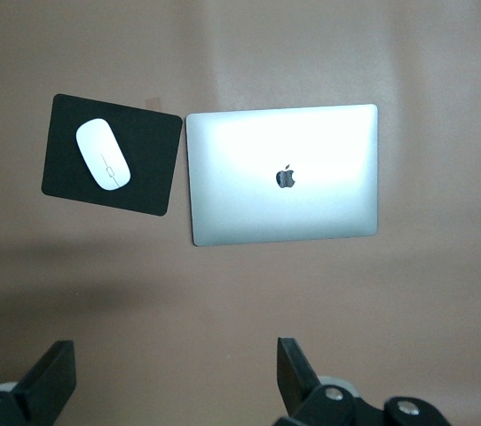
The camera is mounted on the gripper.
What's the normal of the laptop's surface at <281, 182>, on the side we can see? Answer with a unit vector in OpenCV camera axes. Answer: x=0.14, y=0.11, z=-0.98
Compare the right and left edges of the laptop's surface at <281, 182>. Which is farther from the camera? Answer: Right.
